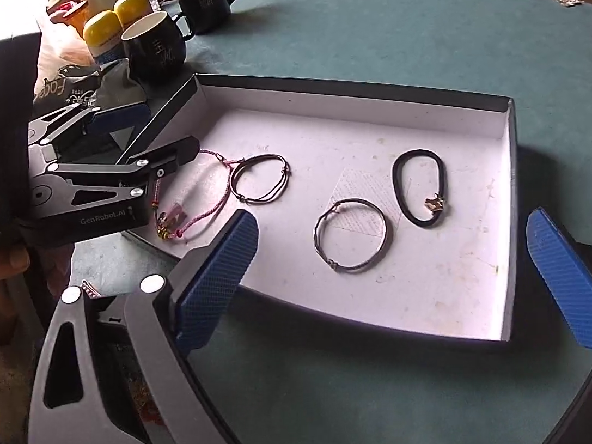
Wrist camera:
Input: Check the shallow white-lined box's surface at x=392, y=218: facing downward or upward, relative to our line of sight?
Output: Upward.
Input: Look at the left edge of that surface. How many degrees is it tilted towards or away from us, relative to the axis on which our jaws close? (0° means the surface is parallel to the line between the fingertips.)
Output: 4 deg away from us.
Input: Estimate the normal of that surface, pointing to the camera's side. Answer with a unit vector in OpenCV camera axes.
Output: x=-0.28, y=-0.51, z=-0.82
